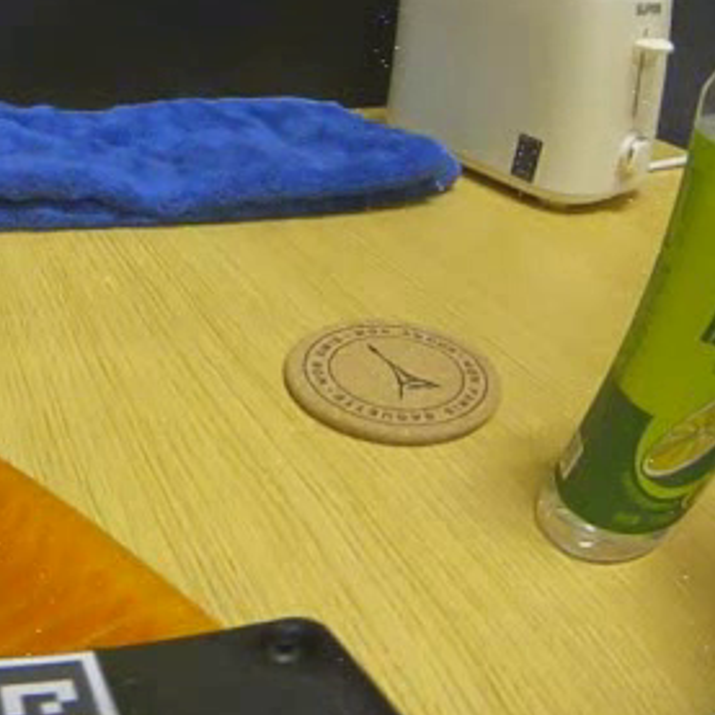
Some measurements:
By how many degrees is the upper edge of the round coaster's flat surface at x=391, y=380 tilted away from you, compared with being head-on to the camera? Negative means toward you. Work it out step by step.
Normal (right, down, forward): (0.21, -0.82, -0.53)
Result: 56

